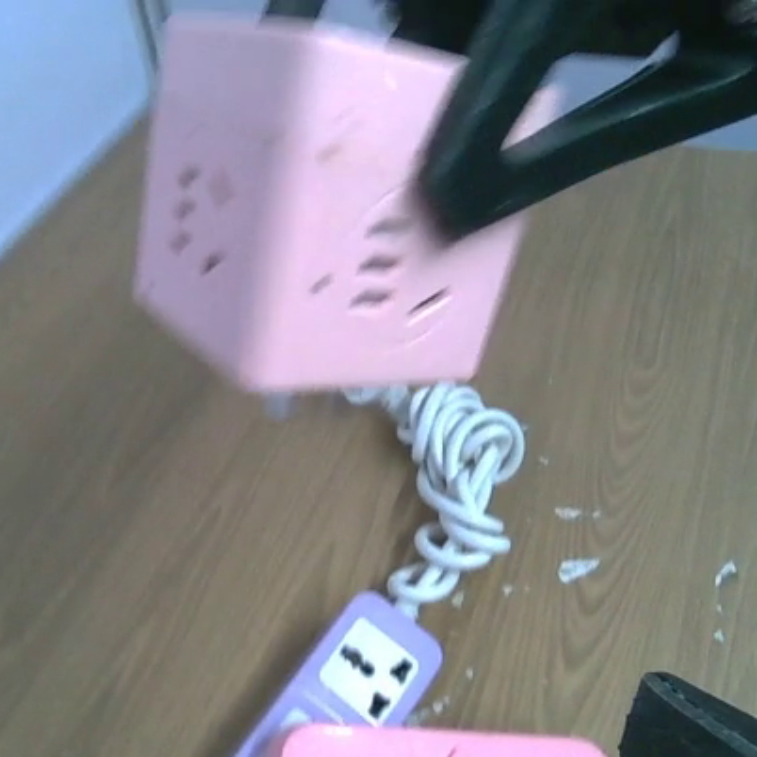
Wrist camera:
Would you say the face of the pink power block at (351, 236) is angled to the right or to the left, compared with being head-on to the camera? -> to the right
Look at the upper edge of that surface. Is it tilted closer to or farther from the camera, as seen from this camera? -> closer to the camera
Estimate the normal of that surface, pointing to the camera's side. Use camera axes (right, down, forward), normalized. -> [0.53, 0.39, -0.75]
